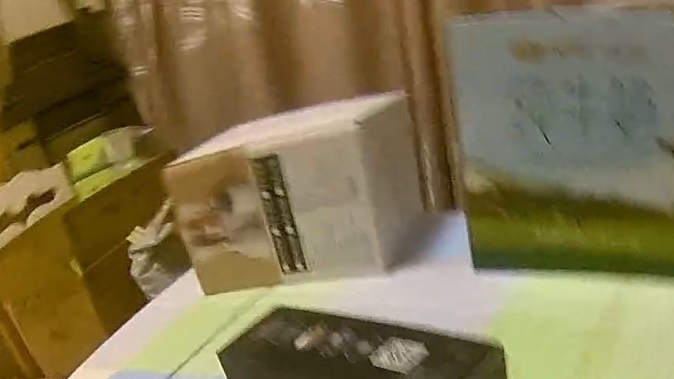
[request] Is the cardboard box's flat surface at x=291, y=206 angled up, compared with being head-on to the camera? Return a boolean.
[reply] false
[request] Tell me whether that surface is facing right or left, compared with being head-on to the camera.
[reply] left
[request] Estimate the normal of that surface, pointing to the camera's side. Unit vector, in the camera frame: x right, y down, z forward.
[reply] [-0.35, 0.31, -0.88]
